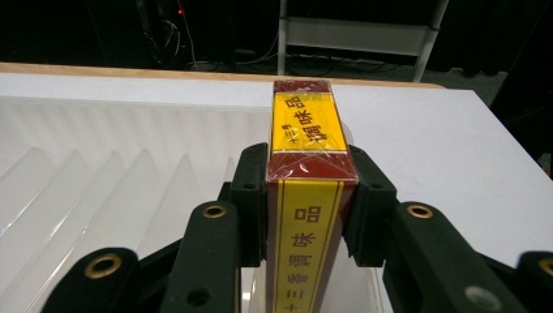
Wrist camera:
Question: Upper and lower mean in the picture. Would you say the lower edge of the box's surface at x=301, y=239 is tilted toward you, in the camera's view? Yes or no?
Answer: no

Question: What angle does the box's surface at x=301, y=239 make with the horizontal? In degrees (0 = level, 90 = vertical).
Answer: 81°

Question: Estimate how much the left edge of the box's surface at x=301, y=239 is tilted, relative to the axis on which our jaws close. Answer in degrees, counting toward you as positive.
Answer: 1

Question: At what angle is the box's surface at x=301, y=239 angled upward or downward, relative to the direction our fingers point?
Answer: downward by 16°

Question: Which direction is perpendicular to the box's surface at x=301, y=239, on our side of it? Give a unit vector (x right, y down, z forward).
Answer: (0.02, 0.55, -0.83)

